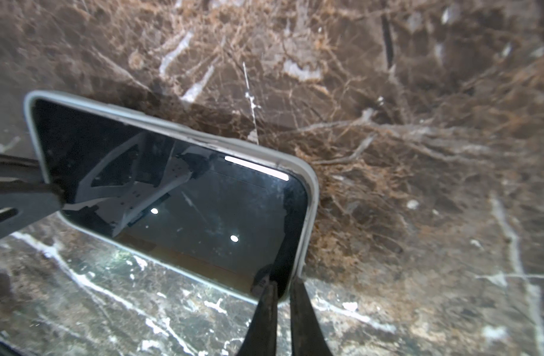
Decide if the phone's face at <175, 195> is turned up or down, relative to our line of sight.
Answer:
down
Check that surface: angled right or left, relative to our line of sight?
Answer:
left
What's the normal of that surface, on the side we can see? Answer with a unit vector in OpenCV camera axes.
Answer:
[-0.26, 0.29, -0.92]
